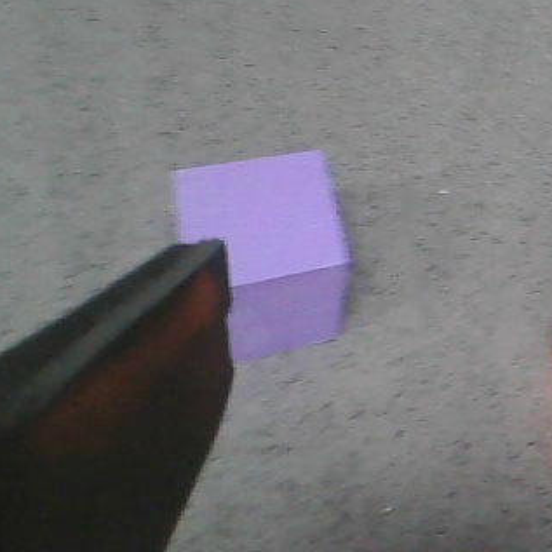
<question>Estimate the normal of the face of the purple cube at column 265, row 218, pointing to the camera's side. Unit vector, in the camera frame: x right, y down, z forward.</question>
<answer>x=-0.03, y=-0.55, z=-0.84</answer>
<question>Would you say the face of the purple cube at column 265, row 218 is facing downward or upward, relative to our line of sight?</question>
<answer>up</answer>
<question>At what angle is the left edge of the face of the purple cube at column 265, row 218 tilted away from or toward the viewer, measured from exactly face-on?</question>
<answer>away by 3°</answer>
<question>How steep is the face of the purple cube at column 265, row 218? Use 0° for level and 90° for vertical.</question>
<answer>1°</answer>
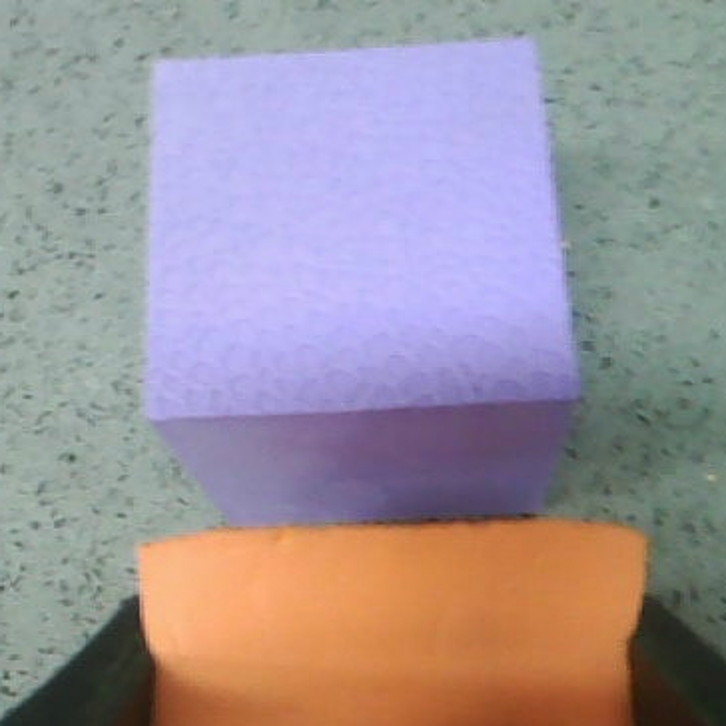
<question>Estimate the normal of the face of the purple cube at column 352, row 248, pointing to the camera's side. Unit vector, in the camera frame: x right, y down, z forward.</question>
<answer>x=-0.09, y=-0.41, z=-0.91</answer>
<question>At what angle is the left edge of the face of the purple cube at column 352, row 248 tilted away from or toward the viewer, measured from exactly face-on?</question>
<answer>away by 6°</answer>
